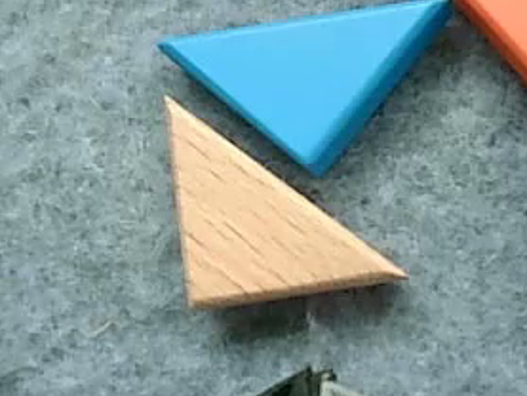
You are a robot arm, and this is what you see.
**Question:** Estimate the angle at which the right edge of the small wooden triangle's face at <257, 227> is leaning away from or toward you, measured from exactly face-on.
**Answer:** 15 deg toward me

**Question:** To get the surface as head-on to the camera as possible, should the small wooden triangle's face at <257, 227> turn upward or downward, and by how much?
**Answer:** Turn it 8 deg downward

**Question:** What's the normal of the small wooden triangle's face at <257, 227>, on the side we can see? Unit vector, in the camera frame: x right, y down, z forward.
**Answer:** (-0.25, -0.17, -0.95)

